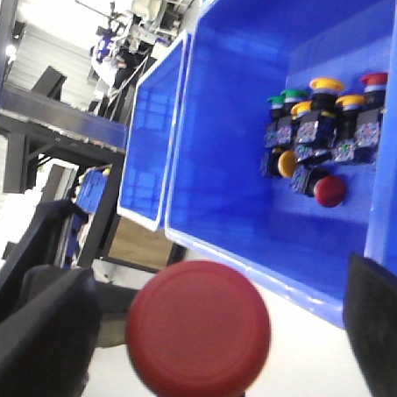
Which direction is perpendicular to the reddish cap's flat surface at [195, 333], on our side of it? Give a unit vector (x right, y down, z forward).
x=0.03, y=-0.47, z=-0.88
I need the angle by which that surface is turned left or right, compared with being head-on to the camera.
1 deg right
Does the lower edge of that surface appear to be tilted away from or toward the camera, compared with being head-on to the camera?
Toward
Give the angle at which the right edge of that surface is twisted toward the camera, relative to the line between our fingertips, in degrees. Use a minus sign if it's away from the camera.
-4
